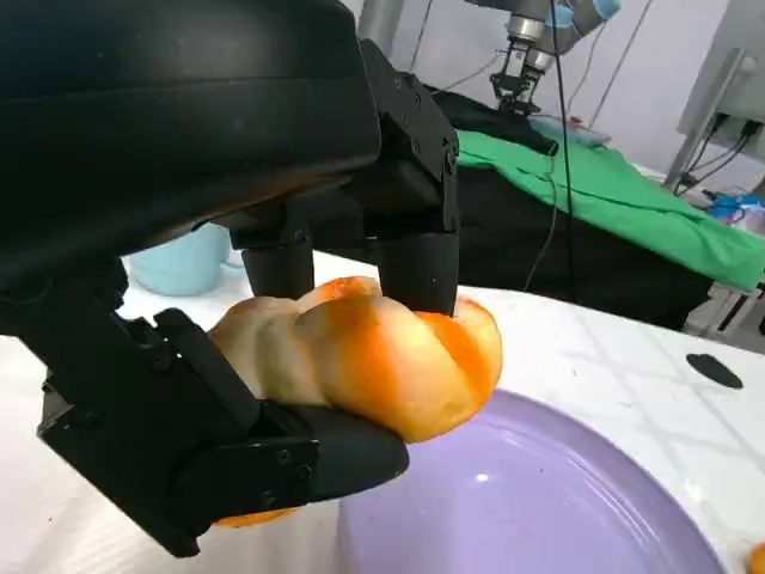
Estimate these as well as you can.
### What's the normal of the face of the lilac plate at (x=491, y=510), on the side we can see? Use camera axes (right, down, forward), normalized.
x=0.27, y=-0.82, z=-0.50

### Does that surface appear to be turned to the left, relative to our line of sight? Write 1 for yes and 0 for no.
0

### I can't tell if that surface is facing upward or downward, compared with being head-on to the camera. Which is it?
up

